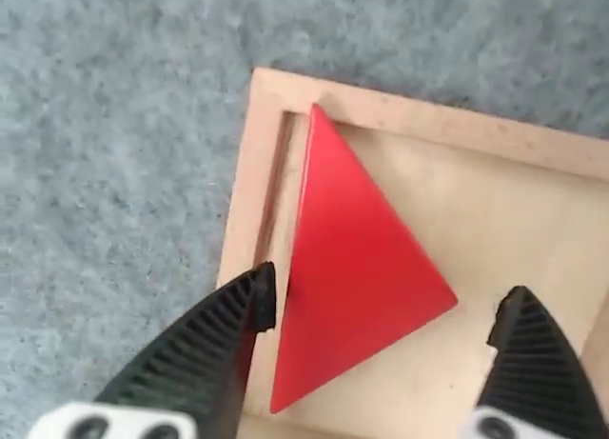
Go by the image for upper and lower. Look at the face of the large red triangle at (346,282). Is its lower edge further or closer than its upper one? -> further
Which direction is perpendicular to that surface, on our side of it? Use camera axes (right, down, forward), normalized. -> [-0.07, 0.38, -0.92]
